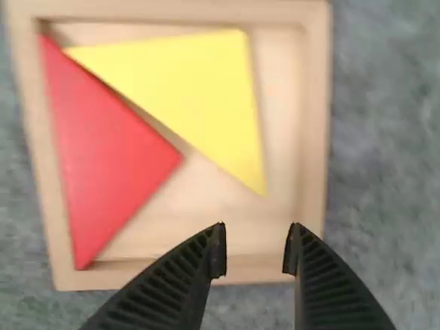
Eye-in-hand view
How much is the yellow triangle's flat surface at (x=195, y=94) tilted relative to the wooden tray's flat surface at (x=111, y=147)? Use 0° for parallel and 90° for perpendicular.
1°
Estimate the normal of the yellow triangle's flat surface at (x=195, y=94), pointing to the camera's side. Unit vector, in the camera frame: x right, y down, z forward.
(0.03, 0.22, -0.98)
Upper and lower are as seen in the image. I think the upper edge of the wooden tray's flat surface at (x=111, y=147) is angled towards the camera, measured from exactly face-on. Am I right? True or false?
true
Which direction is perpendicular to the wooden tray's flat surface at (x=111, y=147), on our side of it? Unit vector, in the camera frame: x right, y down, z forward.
(0.05, 0.21, -0.98)
